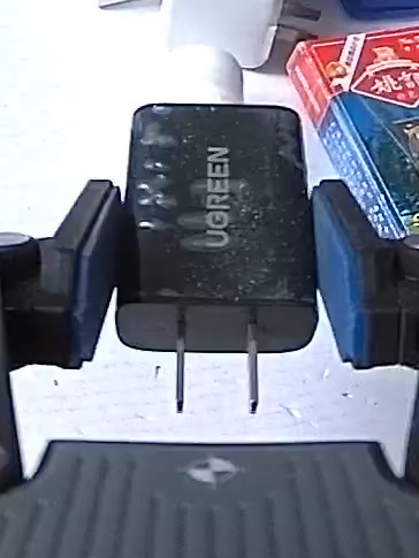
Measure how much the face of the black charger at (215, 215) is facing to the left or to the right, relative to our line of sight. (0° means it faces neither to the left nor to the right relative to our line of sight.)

1 deg to the right

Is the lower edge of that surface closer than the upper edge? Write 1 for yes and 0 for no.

1

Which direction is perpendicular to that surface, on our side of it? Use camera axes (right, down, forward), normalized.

x=0.01, y=-0.49, z=-0.87

